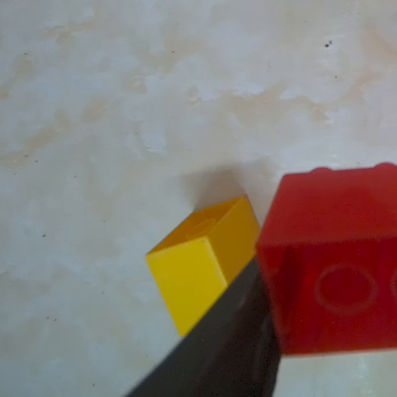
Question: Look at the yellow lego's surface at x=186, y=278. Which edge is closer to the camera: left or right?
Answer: The right edge

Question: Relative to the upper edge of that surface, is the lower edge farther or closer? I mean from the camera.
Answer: Farther

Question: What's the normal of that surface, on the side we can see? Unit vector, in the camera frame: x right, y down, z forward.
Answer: (-0.50, 0.45, -0.74)

